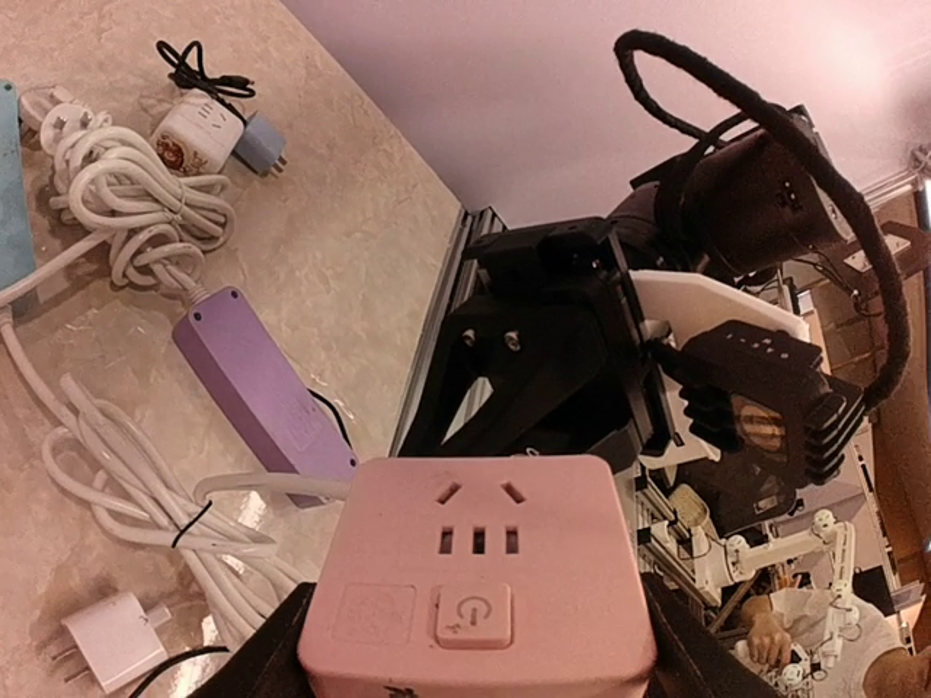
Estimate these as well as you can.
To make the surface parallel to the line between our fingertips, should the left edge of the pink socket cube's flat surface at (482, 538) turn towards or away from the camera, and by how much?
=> 0 deg.
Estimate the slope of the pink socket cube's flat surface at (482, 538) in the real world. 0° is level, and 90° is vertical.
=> 58 deg.
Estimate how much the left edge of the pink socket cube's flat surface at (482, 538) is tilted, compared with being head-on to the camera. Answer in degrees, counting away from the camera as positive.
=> 0
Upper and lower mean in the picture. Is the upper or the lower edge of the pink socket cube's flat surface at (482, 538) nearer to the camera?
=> Lower.
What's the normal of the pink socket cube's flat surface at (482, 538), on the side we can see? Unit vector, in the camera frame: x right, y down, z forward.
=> [-0.03, -0.89, -0.45]
